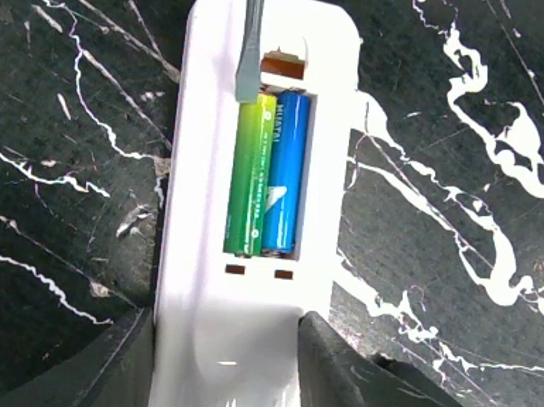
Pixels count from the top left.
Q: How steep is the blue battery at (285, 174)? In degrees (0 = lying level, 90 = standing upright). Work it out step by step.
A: Ends: upper (295, 92); lower (275, 253)
Axis, lower to upper (right, down, forward): (0.12, -0.99, 0.08)
Up: (0.32, -0.07, -0.94)
Result: 2°
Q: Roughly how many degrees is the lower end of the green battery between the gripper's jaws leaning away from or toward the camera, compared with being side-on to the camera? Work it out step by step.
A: Ends: lower (241, 254); upper (258, 93)
Axis, upper to lower (right, down, forward): (-0.11, 0.99, -0.06)
Result: Toward by 6°
